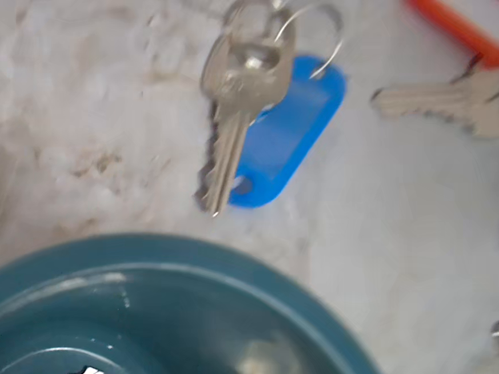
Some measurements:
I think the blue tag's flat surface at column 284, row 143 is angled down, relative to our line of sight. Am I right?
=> No
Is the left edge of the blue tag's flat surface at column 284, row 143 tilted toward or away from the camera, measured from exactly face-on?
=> Toward
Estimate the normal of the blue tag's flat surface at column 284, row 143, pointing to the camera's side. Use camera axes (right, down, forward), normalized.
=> [0.44, -0.31, -0.84]
